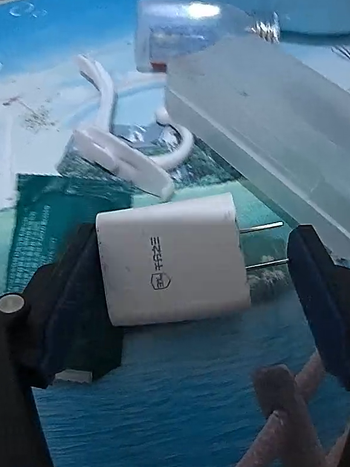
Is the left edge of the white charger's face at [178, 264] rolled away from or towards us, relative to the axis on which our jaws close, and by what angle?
4 degrees away from us.
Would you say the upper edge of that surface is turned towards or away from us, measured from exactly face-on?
Away from us.
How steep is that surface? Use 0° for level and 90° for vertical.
12 degrees.
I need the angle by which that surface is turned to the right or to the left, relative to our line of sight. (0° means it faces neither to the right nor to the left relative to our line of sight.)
5 degrees to the left.
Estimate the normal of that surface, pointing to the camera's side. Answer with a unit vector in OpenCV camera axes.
x=-0.10, y=-0.26, z=-0.96
